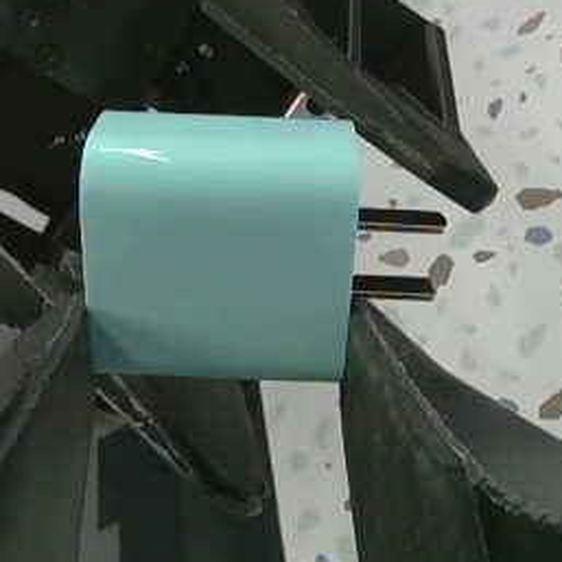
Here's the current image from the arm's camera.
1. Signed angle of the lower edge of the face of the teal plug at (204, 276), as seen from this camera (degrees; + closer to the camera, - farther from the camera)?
-28
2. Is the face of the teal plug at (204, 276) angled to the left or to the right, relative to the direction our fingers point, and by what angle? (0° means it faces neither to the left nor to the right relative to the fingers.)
5 degrees to the left
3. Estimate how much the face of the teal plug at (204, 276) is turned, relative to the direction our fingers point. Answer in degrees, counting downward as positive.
-26
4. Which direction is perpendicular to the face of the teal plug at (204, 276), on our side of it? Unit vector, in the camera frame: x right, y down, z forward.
x=-0.02, y=0.47, z=-0.88
